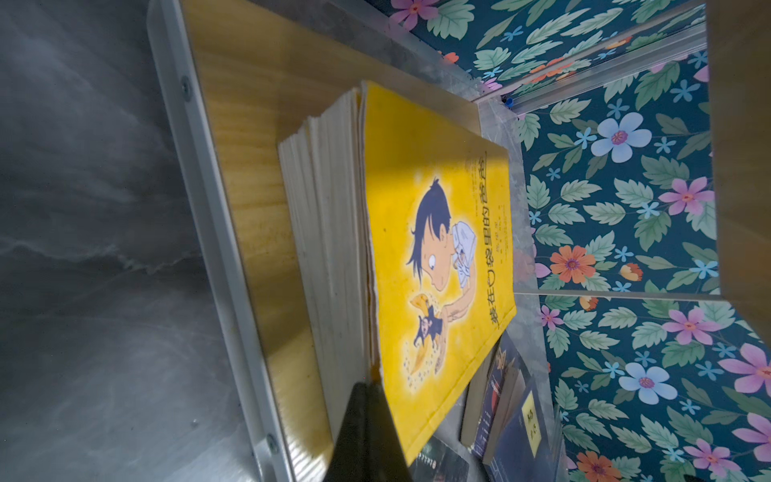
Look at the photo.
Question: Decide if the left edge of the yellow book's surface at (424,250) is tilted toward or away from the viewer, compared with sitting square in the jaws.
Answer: toward the viewer

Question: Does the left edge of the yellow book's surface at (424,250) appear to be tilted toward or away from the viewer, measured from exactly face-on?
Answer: toward the viewer

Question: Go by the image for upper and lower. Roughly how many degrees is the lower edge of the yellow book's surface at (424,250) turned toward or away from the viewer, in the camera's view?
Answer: 5° away from the viewer

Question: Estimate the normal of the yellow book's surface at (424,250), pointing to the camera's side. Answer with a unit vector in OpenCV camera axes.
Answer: x=0.81, y=0.02, z=-0.59

